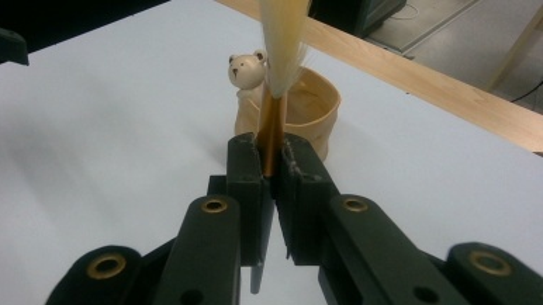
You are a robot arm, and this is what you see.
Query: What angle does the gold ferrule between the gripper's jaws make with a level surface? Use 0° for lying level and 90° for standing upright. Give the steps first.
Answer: Ends: upper (276, 84); lower (267, 176)
Axis, lower to upper (right, down, forward): (0.10, -0.94, -0.33)
Up: (0.04, -0.67, -0.75)
Result: 61°
